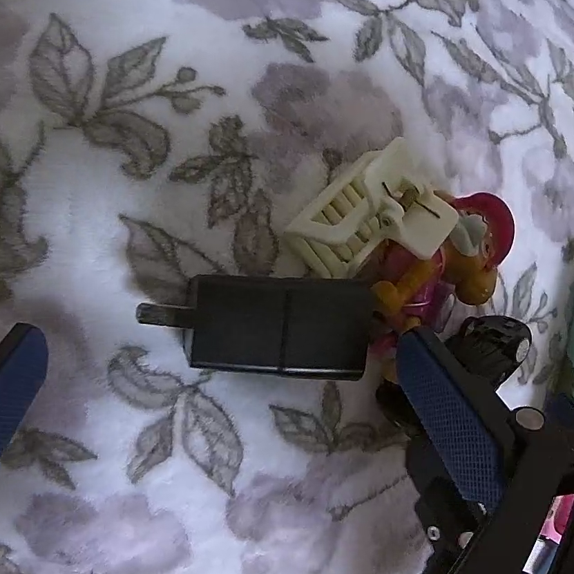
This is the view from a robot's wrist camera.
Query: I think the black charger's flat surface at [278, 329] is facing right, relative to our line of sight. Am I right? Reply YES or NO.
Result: YES
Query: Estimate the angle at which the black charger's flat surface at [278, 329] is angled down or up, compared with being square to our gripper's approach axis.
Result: 27° up
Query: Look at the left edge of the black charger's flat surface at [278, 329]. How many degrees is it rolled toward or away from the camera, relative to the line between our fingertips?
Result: 4° toward the camera
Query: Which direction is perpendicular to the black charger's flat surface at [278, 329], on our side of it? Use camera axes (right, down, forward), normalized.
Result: (0.24, -0.01, -0.97)
